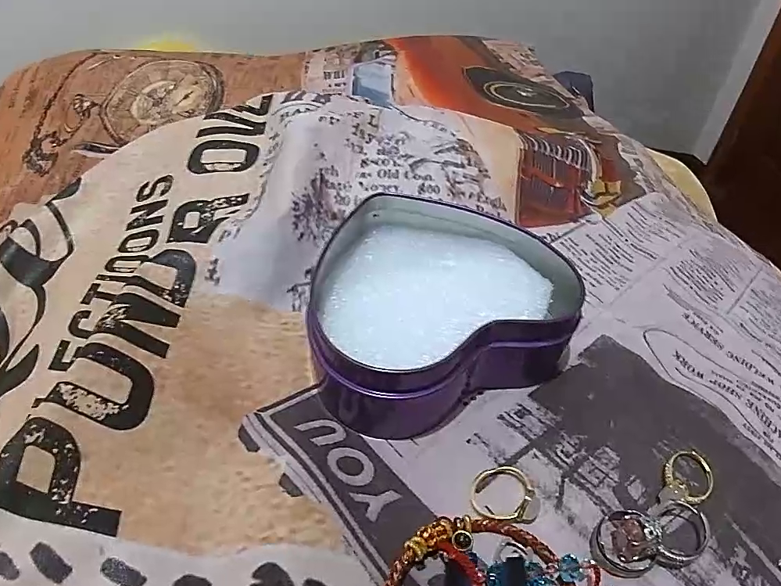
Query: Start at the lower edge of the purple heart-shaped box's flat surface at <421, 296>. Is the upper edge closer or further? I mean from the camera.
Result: Further.
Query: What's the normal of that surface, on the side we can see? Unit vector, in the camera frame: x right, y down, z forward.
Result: x=-0.02, y=-0.75, z=-0.66
